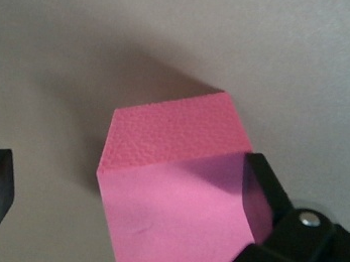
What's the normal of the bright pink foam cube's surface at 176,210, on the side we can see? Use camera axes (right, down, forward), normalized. x=0.07, y=0.44, z=-0.89
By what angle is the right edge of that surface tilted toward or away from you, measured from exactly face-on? 5° away
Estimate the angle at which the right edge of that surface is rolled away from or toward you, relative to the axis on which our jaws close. 1° away
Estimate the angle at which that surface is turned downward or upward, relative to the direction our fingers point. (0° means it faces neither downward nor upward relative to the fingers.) 6° down
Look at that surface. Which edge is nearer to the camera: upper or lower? upper
